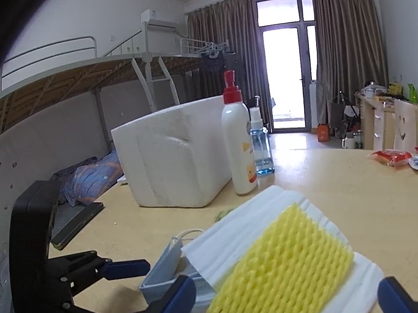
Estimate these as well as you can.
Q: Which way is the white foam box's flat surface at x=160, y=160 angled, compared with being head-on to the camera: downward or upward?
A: down
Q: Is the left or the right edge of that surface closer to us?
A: right
